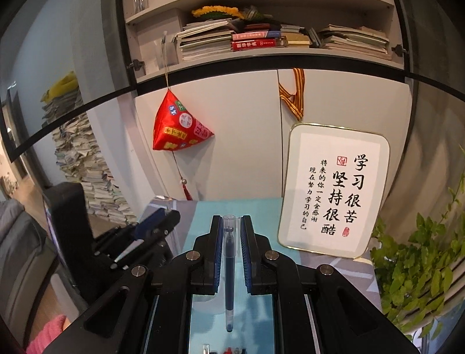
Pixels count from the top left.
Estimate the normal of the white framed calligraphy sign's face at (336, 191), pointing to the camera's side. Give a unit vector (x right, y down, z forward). (-0.46, 0.17, -0.87)
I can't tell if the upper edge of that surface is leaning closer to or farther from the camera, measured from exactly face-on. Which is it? Closer to the camera.
